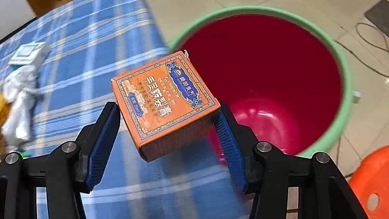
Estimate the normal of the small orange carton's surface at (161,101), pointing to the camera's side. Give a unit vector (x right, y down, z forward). x=0.04, y=-0.43, z=-0.90
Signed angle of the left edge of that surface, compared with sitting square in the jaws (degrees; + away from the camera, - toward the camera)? 4
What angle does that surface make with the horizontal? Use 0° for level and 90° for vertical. 11°
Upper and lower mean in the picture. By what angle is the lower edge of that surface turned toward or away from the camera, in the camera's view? toward by 28°
